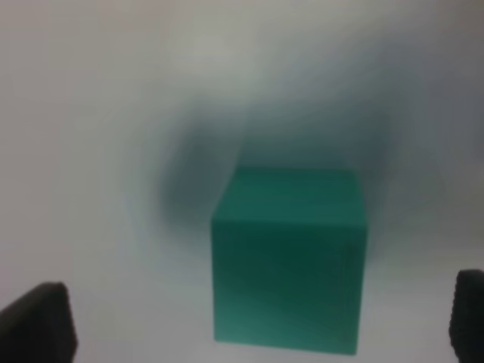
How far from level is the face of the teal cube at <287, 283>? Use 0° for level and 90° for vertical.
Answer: 3°.
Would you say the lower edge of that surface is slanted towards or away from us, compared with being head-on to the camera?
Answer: Away from us.
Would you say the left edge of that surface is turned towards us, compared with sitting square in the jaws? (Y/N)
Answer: N
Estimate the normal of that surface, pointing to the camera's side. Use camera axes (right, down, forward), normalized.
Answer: [-0.12, 0.28, -0.95]
